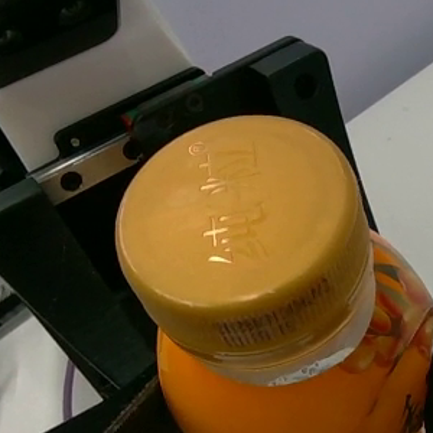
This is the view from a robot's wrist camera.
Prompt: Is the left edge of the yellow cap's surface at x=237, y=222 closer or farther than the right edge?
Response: Farther

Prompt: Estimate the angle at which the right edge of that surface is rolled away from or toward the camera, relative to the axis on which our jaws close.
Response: 10° toward the camera

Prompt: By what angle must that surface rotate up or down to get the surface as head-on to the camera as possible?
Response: Turn it 40° down

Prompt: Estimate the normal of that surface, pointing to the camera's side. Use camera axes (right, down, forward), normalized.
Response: (-0.30, -0.62, -0.72)

